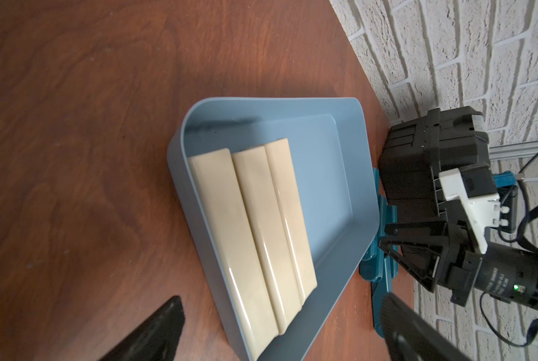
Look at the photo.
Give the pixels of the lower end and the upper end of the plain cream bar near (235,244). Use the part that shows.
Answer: (265,354) and (210,151)
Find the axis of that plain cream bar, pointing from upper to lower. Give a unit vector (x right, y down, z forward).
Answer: x=0.23, y=0.96, z=0.18
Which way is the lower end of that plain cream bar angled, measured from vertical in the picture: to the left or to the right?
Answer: to the right
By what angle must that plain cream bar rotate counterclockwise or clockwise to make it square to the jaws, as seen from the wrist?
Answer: turn it 12° clockwise
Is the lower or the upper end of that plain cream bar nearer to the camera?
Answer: the upper end
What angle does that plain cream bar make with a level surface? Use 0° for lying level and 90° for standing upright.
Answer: 3°
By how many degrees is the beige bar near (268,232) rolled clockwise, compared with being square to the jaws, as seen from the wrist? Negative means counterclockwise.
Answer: -13
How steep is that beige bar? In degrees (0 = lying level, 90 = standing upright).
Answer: 2°
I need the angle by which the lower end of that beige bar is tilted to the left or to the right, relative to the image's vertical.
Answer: 14° to the right
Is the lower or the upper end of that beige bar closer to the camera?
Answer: the upper end
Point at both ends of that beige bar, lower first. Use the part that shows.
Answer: (292,330) and (248,149)
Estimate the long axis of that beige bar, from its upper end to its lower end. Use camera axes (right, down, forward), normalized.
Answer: x=0.24, y=0.96, z=0.17
